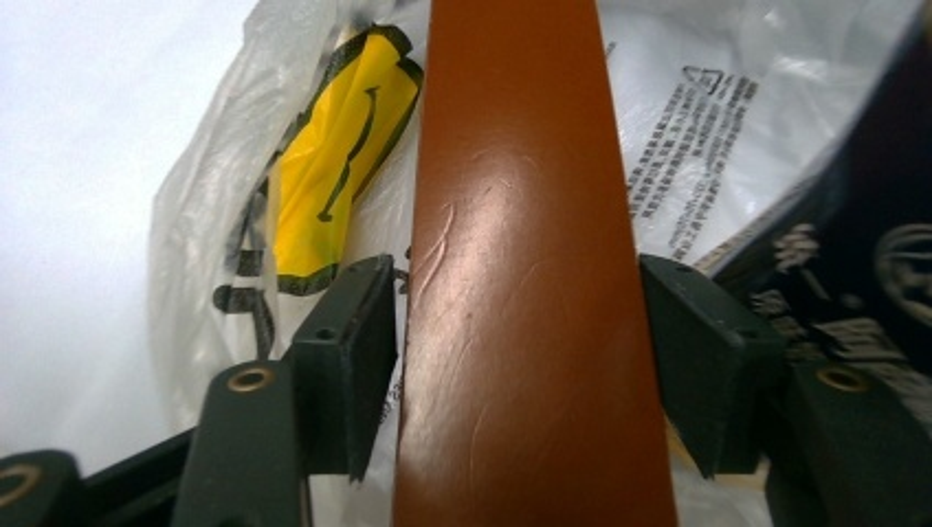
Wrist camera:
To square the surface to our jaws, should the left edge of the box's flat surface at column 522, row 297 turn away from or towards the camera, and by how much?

0 deg

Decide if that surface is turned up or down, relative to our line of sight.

Up

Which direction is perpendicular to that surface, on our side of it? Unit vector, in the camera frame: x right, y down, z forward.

(0.00, -0.43, -0.90)

